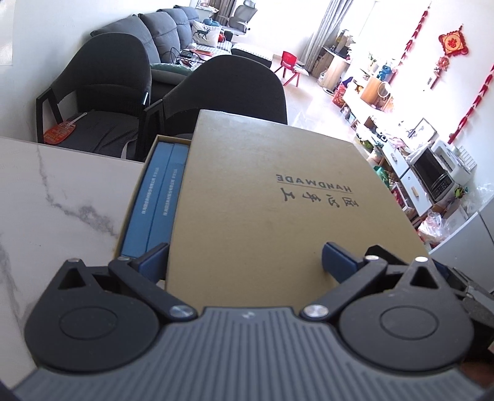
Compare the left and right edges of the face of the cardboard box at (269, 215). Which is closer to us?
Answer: the left edge
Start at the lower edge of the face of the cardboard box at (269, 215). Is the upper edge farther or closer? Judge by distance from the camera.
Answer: farther
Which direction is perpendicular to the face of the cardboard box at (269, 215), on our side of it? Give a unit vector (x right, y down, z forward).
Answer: [0.22, -0.69, -0.69]
